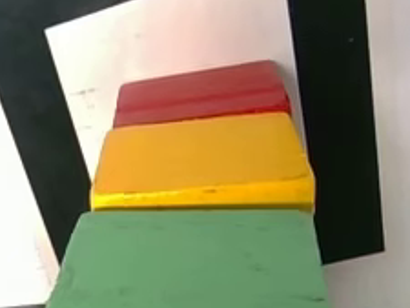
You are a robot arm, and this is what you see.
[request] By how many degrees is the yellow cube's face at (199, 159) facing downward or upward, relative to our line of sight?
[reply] 69 deg upward
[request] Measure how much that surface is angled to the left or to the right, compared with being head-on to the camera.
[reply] 5 deg to the left
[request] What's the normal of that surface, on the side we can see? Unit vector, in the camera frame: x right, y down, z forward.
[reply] (-0.03, -0.94, -0.35)
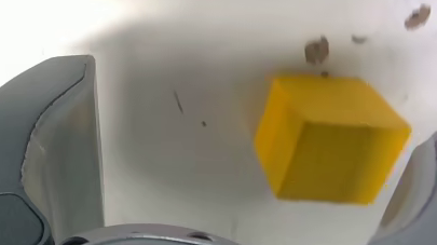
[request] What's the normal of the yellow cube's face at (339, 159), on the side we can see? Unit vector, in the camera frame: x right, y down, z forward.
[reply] (0.15, 0.54, -0.83)
